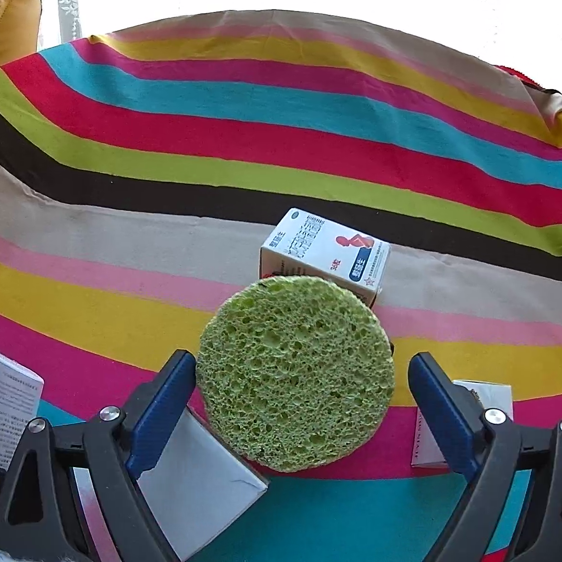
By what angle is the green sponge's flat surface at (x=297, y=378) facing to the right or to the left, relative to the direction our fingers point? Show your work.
Normal (right, down, forward): [-0.03, -0.34, -0.94]
Fingers: [0.06, -0.29, 0.96]
Result: 2 deg to the right
